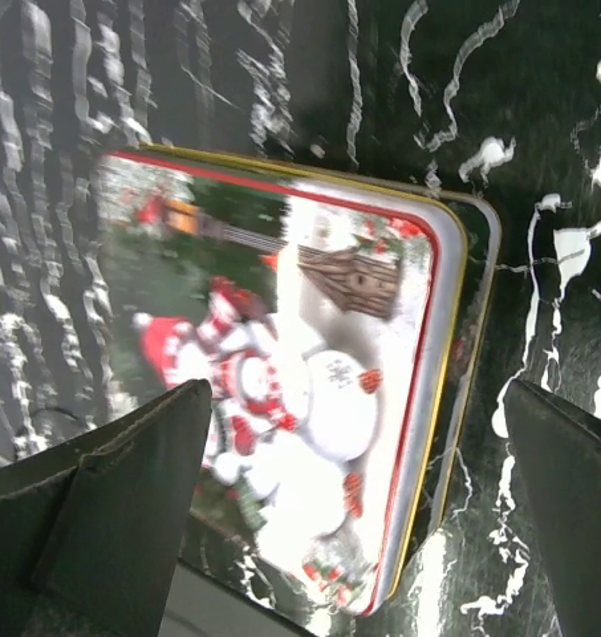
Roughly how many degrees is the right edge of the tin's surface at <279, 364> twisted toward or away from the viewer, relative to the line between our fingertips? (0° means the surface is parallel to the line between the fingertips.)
toward the viewer by 30°
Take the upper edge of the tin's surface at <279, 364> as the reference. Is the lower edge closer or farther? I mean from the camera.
farther
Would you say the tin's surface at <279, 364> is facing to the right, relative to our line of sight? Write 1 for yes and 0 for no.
0
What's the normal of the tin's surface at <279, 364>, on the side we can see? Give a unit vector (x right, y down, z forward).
(-0.60, 0.23, -0.77)
